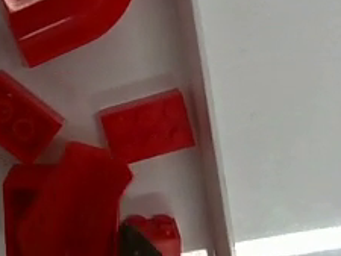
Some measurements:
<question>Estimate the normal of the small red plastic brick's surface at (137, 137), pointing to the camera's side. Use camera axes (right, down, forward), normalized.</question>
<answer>x=0.07, y=0.21, z=-0.97</answer>
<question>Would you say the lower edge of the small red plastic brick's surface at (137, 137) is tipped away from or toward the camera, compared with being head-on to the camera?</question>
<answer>away</answer>
